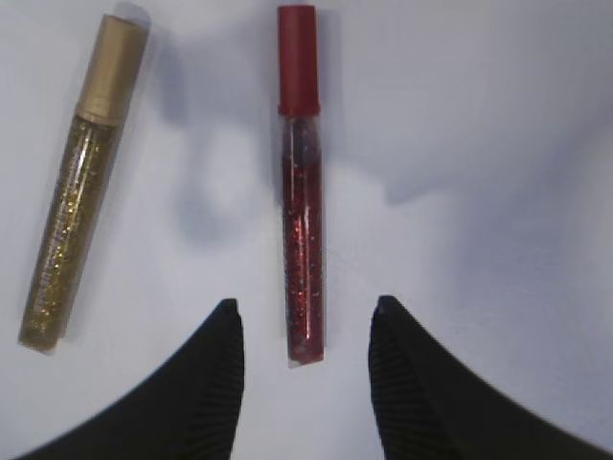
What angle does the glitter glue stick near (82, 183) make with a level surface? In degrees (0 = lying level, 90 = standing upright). 1°
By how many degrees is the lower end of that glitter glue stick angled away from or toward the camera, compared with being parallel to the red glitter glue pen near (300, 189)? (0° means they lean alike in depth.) 11° away from the camera
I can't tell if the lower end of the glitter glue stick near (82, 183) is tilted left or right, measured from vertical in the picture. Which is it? left
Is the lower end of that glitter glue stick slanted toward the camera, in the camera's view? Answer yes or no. no
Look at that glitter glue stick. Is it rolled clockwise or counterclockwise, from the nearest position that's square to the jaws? clockwise
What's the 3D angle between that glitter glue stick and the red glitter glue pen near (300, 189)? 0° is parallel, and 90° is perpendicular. 23°
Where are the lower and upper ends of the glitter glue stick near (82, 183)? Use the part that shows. (37, 352) and (124, 20)
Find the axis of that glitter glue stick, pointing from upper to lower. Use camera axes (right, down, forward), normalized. (-0.38, 0.86, 0.33)
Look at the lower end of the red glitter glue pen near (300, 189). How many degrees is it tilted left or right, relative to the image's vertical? 1° right
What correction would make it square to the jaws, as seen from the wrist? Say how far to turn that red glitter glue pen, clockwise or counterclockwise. turn it 1° clockwise
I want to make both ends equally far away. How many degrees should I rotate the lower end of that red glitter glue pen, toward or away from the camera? turn it 17° toward the camera
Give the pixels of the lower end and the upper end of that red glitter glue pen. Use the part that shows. (304, 365) and (296, 6)
